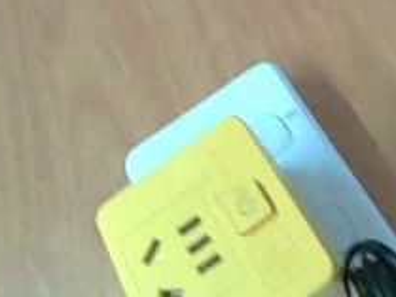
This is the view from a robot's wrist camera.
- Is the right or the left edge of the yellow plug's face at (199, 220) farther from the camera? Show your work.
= Normal (right, down, forward): [-0.34, -0.33, -0.88]
Result: Left
